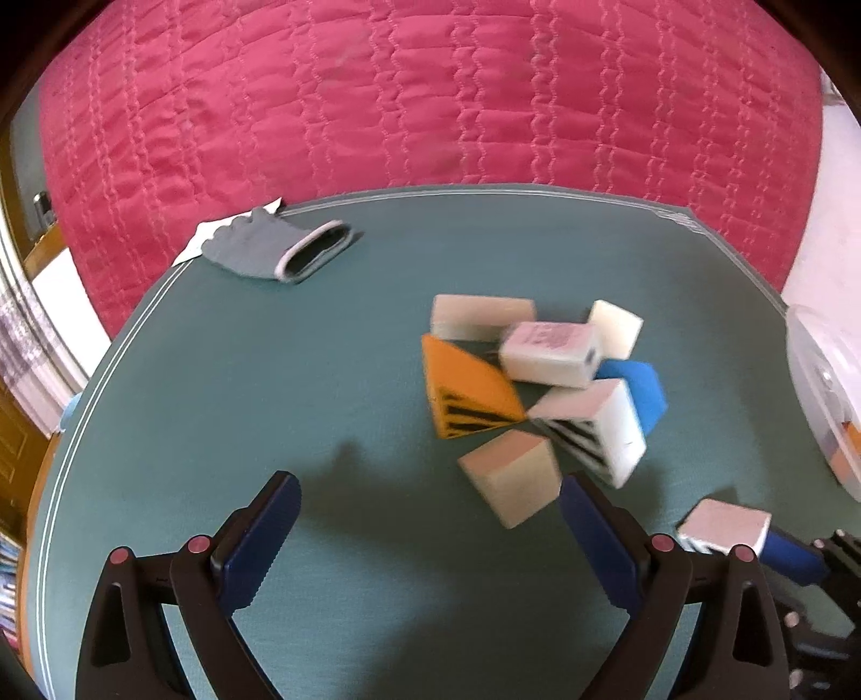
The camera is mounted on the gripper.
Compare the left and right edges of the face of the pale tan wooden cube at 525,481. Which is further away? The right edge
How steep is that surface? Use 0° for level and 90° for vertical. 47 degrees
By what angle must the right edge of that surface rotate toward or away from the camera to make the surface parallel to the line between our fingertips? Turn it toward the camera by 14 degrees
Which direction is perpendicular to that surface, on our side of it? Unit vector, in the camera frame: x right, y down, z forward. (0.26, -0.01, -0.97)
